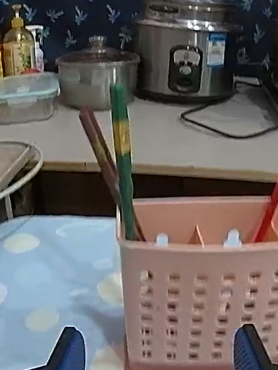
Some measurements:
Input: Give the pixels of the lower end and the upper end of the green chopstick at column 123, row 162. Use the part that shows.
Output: column 129, row 240 and column 118, row 84
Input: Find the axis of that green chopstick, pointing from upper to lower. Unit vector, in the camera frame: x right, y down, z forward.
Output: x=0.04, y=0.82, z=0.57
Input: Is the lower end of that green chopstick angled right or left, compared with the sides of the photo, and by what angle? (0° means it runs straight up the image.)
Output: 4° right
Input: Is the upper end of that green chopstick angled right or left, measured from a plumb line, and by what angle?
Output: 2° left
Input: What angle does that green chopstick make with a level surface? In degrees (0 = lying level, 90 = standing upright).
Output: 83°
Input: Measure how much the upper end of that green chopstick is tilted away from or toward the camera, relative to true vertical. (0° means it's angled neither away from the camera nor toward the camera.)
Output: 7° toward
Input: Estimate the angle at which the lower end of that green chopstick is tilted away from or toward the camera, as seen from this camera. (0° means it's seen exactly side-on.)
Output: 33° away
